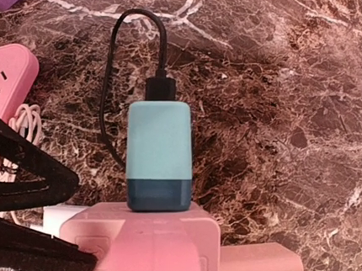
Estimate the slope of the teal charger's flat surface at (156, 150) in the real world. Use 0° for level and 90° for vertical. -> 4°
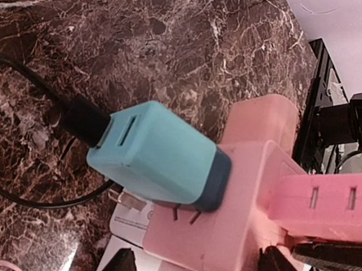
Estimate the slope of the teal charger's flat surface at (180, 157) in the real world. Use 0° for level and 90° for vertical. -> 7°
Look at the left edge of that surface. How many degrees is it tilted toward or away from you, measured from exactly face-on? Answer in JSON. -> {"direction": "toward", "degrees": 34}
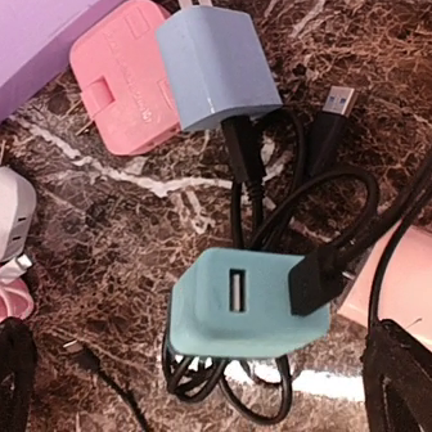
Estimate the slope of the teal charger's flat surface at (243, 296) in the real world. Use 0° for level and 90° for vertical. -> 40°
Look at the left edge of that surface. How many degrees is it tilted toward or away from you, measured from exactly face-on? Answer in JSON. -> {"direction": "toward", "degrees": 18}
